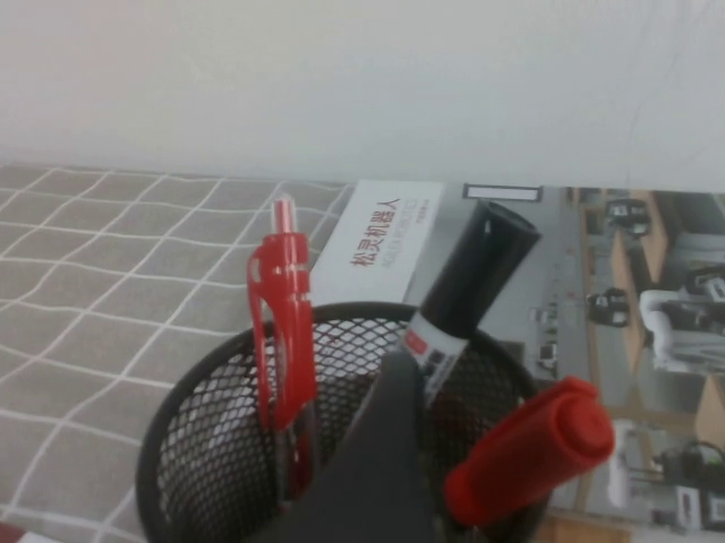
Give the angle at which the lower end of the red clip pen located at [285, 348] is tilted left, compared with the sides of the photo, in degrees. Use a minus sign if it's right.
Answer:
-4
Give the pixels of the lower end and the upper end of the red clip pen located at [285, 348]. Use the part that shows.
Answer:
[297, 506] and [274, 197]
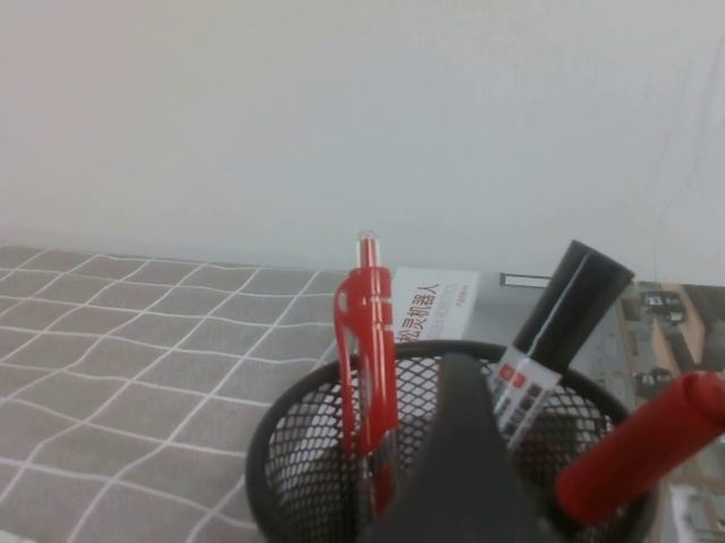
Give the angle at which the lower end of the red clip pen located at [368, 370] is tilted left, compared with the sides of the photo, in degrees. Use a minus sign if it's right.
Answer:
-3
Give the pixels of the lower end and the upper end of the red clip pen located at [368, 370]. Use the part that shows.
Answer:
[375, 516] and [362, 233]
